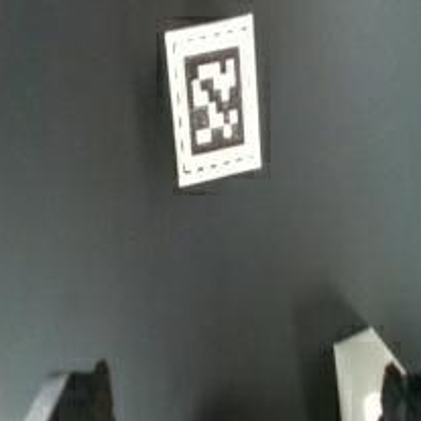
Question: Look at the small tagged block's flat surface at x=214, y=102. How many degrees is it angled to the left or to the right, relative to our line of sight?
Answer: 4° to the right

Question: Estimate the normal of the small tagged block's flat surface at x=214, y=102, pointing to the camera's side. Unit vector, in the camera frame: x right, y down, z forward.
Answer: x=0.05, y=0.16, z=-0.99

